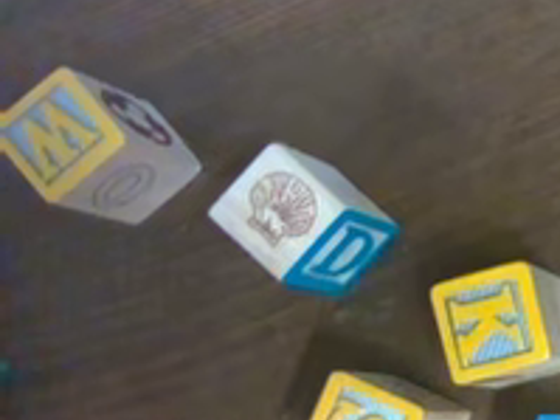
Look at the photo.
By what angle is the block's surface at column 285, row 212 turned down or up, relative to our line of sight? 13 degrees up
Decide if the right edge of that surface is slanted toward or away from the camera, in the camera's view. toward
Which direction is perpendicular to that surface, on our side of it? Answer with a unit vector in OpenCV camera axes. (-0.56, -0.19, -0.80)
